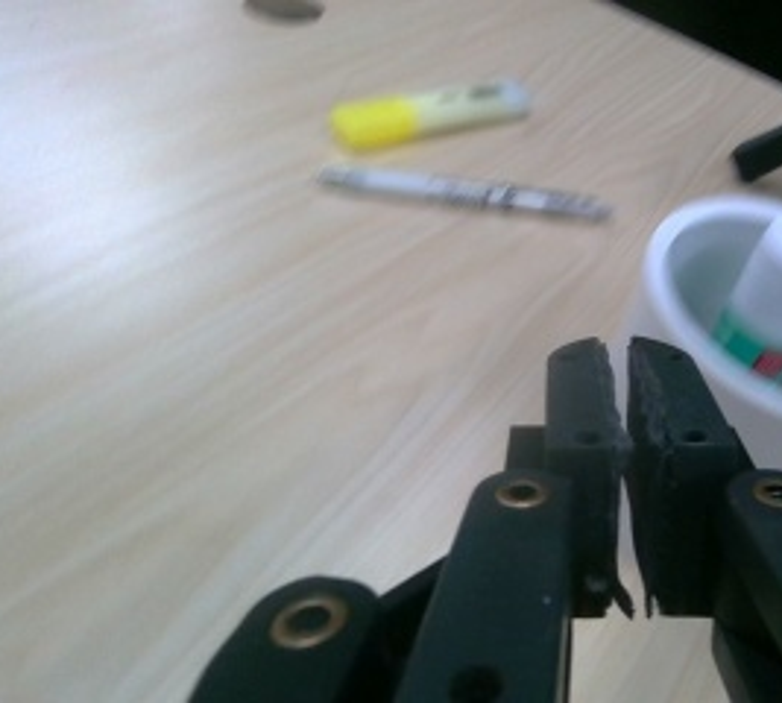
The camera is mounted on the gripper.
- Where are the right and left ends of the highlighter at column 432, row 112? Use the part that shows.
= column 528, row 94 and column 332, row 132
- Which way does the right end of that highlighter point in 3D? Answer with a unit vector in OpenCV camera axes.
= (0.86, -0.37, 0.34)
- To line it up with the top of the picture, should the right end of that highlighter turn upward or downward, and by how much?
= turn it 11° downward
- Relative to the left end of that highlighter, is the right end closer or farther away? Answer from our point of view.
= farther away
